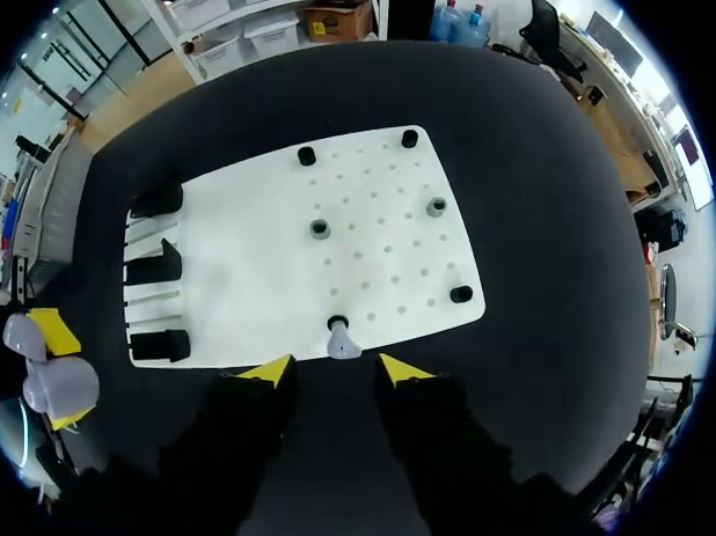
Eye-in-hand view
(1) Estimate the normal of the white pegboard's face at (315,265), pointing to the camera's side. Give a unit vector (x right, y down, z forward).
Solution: [0.01, -0.17, -0.98]
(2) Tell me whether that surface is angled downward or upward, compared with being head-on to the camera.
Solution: upward
